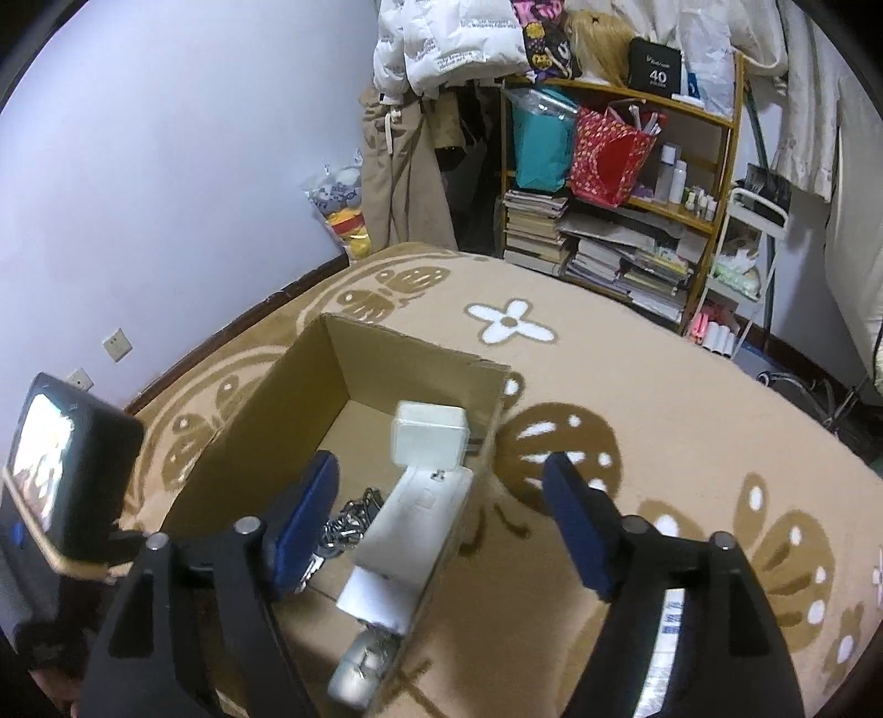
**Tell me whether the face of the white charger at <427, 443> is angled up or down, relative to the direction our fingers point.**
down

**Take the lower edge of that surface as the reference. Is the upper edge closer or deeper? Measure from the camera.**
closer

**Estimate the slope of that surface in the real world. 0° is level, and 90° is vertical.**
75 degrees

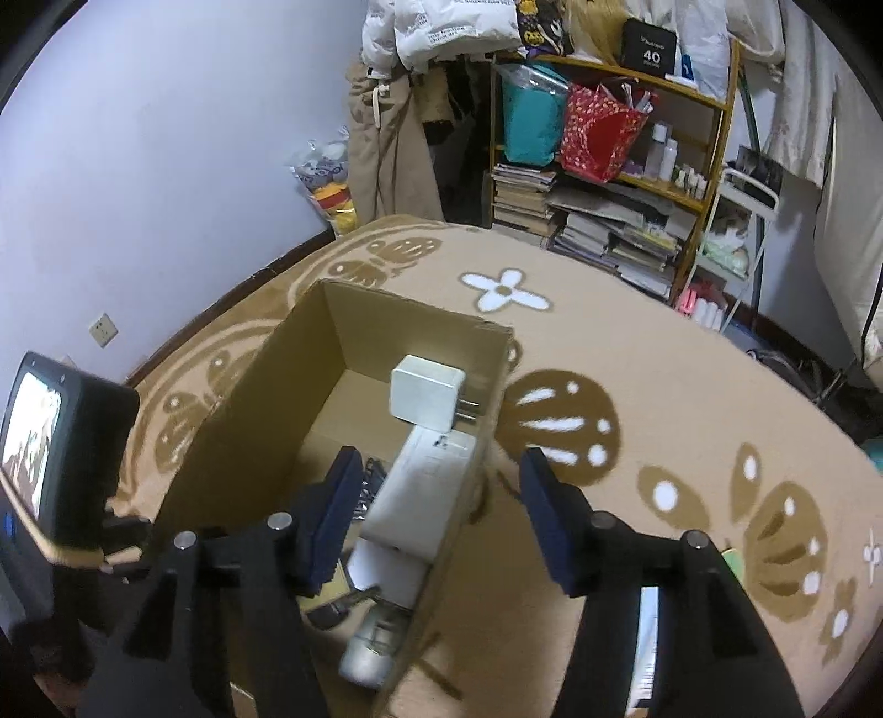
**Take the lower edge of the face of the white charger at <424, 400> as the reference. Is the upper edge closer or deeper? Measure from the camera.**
closer

